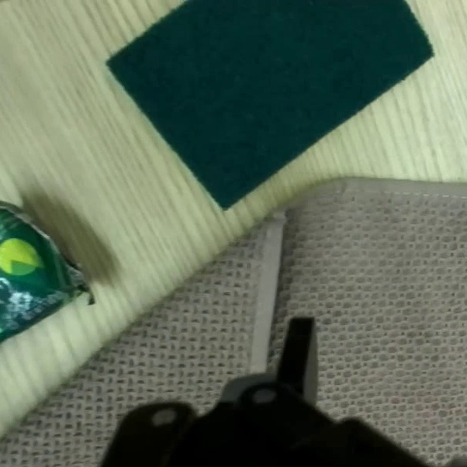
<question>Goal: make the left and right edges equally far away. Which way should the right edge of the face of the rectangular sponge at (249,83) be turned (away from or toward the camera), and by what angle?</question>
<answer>Turn it away from the camera by 2 degrees</answer>
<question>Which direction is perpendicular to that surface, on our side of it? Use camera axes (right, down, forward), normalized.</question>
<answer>[-0.06, 0.16, -0.99]</answer>
